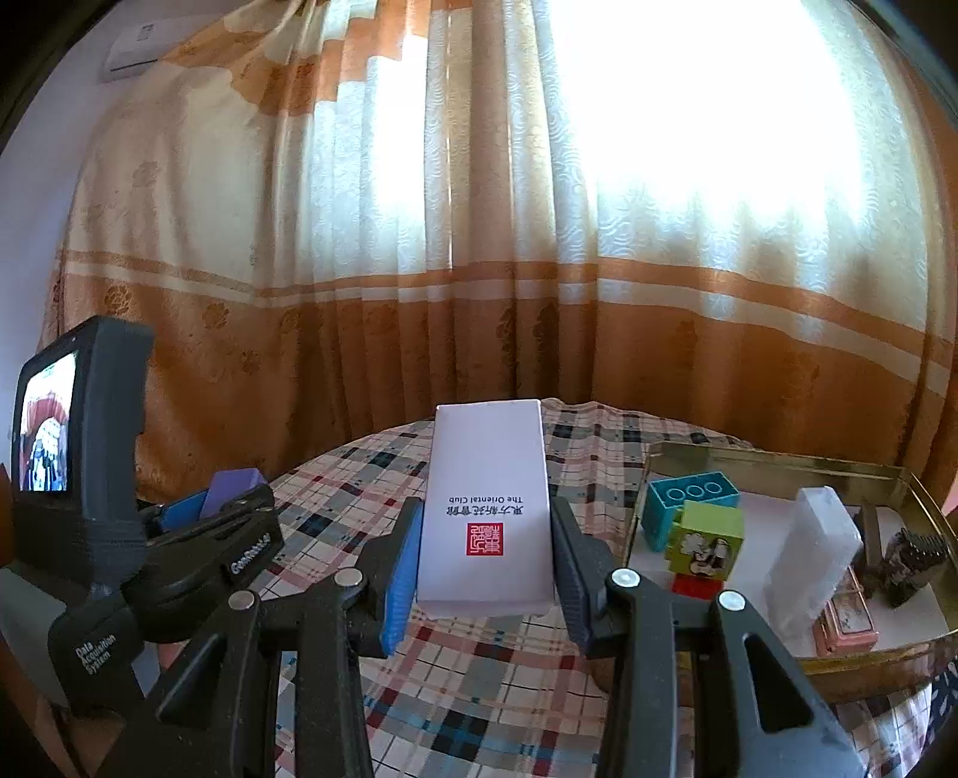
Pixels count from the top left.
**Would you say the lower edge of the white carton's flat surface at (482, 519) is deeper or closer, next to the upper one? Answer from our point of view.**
closer

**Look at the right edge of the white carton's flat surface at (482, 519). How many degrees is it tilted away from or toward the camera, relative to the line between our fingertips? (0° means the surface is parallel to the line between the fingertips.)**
toward by 5°

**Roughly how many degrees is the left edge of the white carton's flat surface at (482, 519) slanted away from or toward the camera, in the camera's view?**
away by 5°

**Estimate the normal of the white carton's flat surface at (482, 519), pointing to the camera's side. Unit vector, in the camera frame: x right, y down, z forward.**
[-0.09, -0.69, -0.72]

